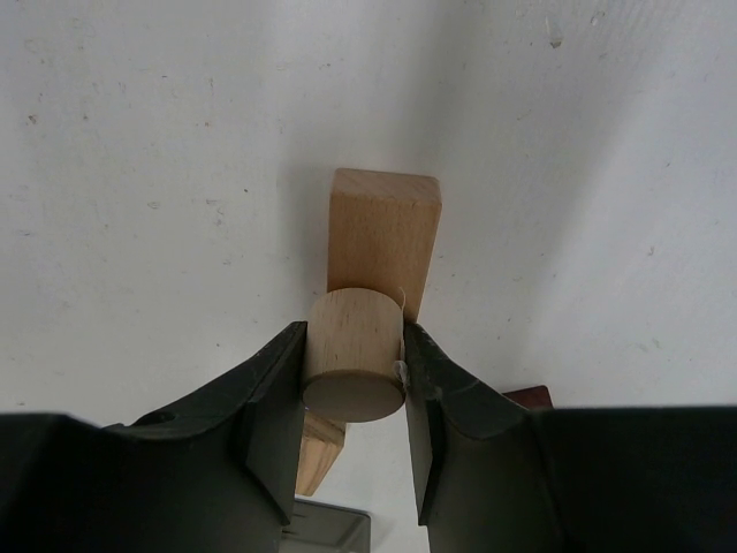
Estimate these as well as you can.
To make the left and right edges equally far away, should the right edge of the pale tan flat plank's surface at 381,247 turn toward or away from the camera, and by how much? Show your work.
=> Normal (right, down, forward): [-0.05, 0.64, -0.77]
Result: turn it away from the camera by 2°
